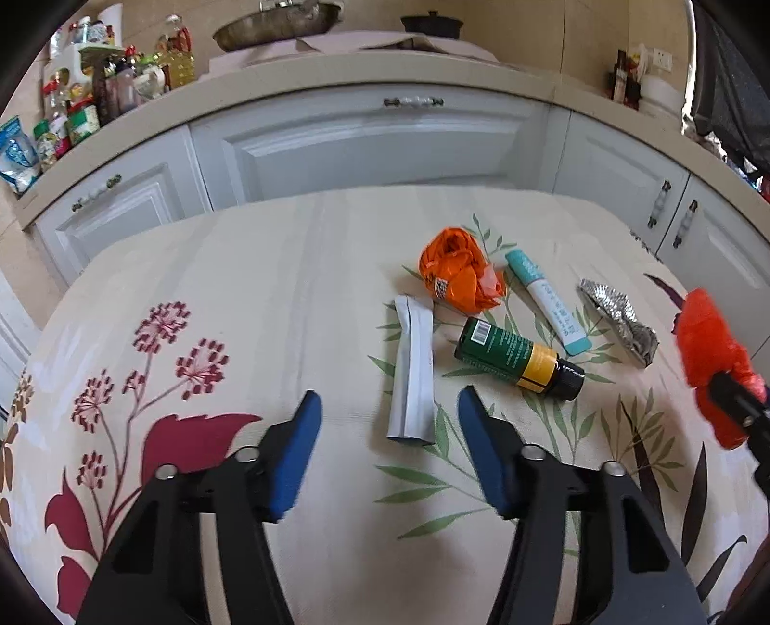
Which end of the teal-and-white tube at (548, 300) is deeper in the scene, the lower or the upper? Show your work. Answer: Ends: upper (509, 249); lower (582, 353)
Axis, lower to upper (right, down, forward): x=-0.33, y=-0.78, z=0.53
Result: Upper.
